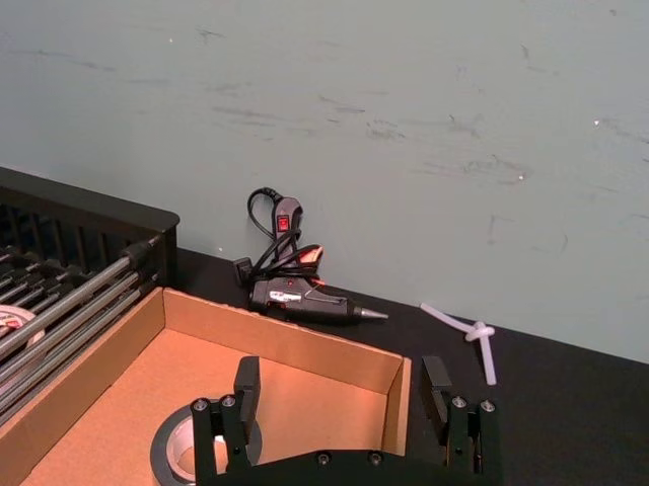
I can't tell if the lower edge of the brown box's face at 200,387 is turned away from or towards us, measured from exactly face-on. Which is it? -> towards us
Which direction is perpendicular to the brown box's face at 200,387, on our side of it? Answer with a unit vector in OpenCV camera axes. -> (0.14, -0.86, -0.48)
